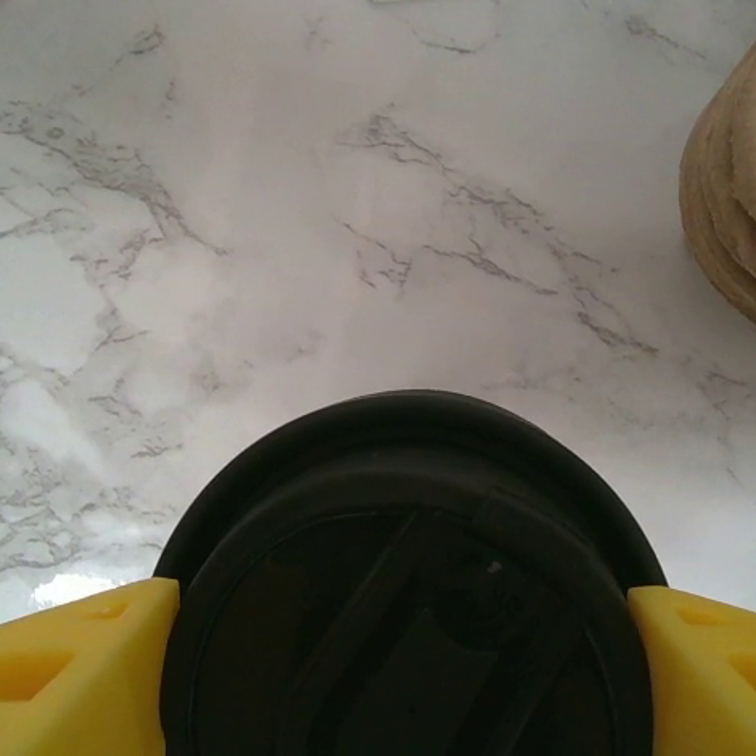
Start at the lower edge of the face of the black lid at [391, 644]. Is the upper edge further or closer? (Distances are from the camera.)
Closer.

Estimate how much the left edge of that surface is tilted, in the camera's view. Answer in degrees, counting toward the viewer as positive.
-4

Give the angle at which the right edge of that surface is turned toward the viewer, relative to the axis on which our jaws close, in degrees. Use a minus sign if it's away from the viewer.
3

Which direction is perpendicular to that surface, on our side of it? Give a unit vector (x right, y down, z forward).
(-0.09, 0.15, -0.98)

